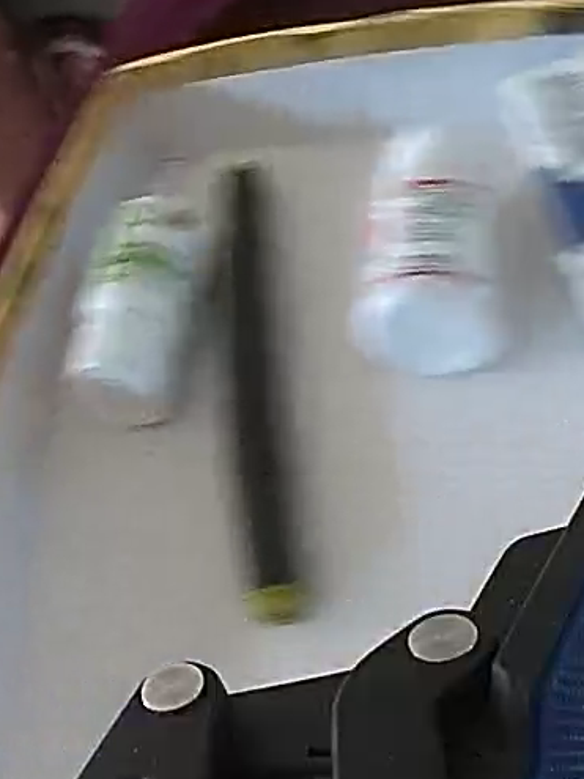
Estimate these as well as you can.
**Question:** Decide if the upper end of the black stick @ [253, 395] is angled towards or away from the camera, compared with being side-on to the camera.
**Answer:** away

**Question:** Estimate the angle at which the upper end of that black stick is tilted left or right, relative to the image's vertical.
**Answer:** 5 degrees left

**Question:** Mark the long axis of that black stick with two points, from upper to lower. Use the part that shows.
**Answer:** [245, 165] and [286, 622]

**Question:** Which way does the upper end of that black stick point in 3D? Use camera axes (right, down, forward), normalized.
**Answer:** [-0.08, -0.80, 0.59]

